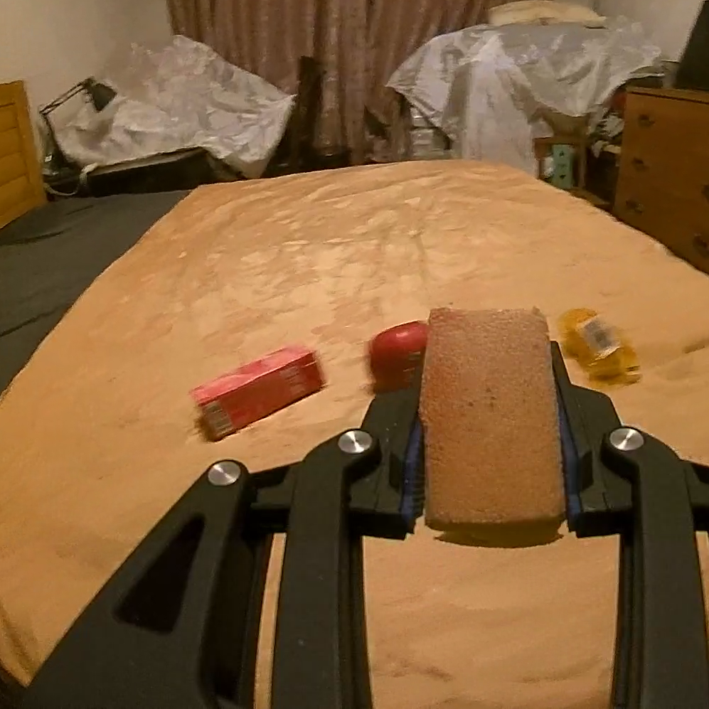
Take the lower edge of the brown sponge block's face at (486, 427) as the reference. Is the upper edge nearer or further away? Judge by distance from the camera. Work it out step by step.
Normal (right, down, forward): [-0.27, -0.51, -0.82]
Result: Further away.

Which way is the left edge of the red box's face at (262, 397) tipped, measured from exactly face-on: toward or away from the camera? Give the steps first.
Normal (right, down, forward): [0.45, 0.17, -0.88]
Result: Toward.

